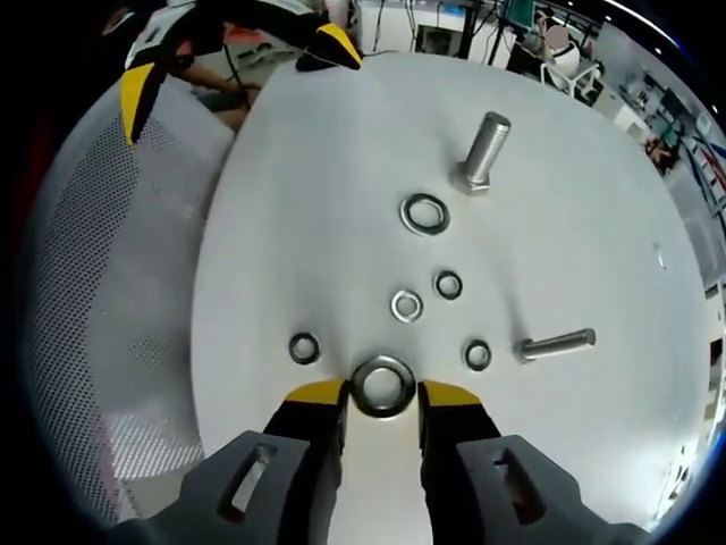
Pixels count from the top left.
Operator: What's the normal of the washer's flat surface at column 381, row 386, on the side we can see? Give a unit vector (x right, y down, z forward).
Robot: [-0.04, -0.37, -0.93]
